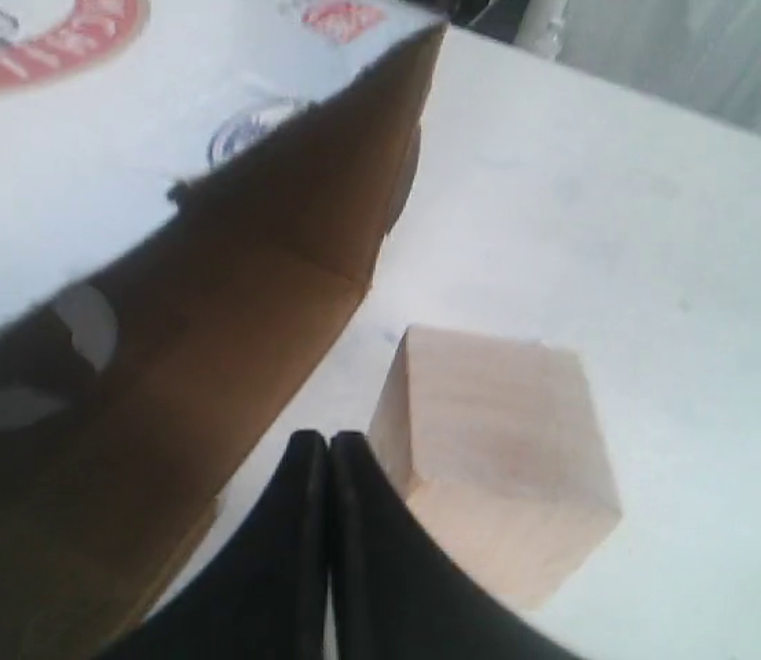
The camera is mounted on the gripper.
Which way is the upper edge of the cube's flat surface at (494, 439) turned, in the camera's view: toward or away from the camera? Away
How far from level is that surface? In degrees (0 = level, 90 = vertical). 1°
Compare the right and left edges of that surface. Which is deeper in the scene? Right
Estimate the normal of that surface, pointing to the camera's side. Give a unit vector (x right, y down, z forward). (0.23, -0.68, -0.69)
